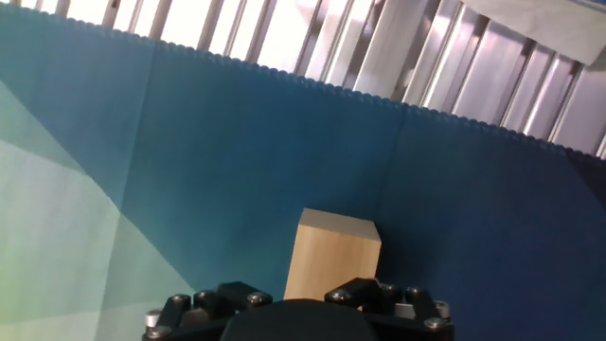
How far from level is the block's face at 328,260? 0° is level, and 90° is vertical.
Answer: 2°.
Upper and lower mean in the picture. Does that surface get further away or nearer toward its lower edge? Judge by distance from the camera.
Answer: Further away.
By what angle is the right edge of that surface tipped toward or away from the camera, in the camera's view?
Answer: Toward by 2°.
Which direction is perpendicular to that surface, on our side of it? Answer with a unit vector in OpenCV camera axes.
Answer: x=-0.10, y=0.10, z=-0.99
